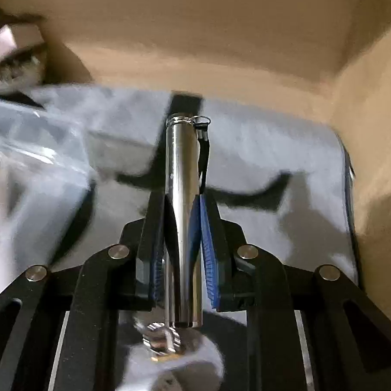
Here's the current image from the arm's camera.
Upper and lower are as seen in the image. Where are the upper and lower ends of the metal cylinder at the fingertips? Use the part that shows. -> (183, 115) and (181, 327)
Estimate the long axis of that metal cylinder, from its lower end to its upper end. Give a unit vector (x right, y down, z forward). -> (-0.01, -0.97, 0.25)
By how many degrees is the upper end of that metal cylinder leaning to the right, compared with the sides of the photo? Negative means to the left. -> 1
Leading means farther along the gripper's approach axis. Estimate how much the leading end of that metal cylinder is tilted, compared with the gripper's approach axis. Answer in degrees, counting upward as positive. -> 48
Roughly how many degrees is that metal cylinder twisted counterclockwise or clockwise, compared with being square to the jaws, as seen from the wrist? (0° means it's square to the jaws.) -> 1 deg CW
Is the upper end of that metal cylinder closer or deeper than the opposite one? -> Deeper
